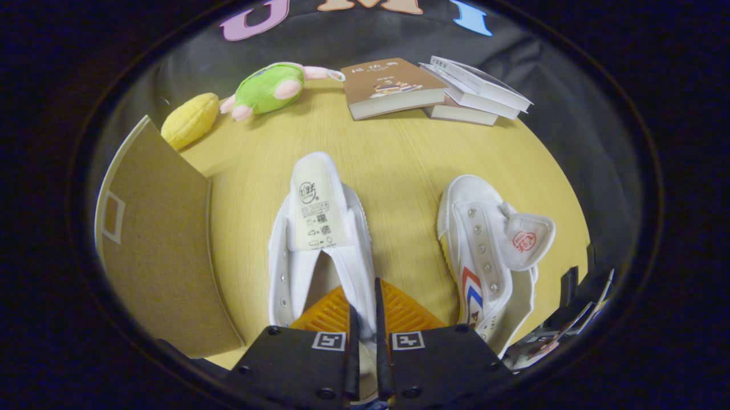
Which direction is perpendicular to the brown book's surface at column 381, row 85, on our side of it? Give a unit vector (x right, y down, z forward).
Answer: (-0.26, -0.39, -0.88)
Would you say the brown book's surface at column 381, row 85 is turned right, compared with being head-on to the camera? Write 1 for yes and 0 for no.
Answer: 0
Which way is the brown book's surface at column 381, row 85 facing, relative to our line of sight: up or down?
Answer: Up
